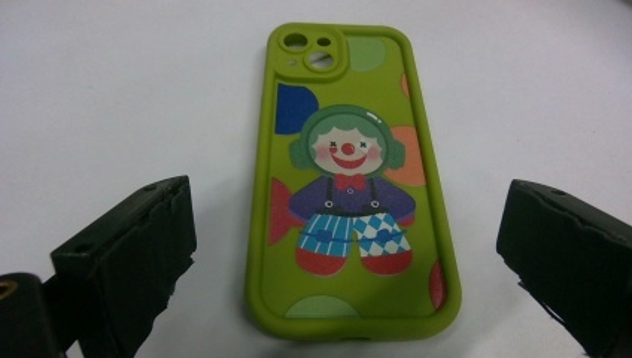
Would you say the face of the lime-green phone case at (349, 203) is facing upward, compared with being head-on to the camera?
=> Yes
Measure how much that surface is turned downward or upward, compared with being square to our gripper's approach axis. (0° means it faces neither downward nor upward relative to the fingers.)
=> Up by 44 degrees
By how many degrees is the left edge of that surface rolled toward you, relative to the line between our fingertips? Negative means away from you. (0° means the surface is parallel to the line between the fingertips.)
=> 3
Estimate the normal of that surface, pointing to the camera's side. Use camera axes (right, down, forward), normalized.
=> x=0.05, y=-0.45, z=-0.89
